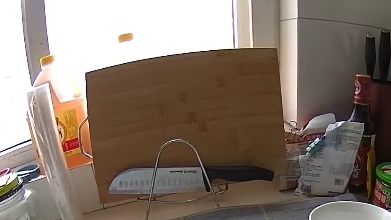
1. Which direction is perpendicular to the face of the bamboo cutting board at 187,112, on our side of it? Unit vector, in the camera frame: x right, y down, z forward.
(0.03, -0.12, -0.99)
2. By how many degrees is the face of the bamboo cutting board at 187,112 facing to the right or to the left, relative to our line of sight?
0°.
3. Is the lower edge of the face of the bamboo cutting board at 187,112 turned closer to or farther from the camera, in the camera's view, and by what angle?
7° closer to the camera.
